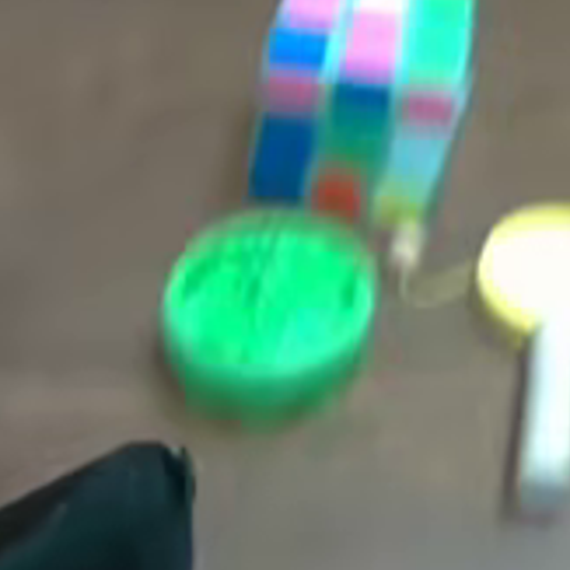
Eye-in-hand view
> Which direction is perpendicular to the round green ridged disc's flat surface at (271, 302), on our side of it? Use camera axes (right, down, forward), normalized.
[-0.01, -0.59, -0.80]
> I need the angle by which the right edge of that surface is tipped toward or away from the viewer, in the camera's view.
Toward by 1 deg.
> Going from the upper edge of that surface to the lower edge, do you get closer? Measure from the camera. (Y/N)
Y
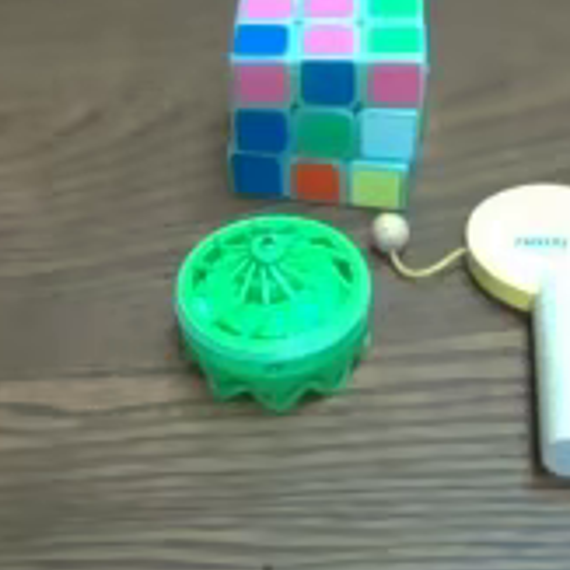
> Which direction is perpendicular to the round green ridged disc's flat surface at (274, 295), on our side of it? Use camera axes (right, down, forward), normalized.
[-0.07, -0.64, -0.77]
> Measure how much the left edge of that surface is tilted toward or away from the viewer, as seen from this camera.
Away by 5 deg.
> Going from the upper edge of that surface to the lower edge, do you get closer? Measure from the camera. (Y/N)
Y
